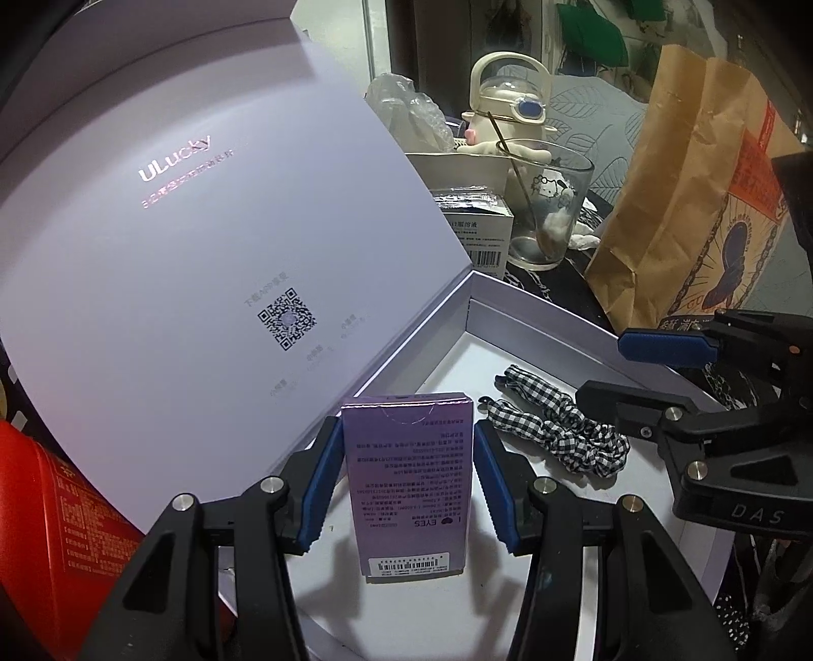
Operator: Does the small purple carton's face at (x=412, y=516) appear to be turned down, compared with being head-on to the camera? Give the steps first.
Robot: Normal (right, down, forward): x=0.07, y=0.09, z=-0.99
Result: Yes
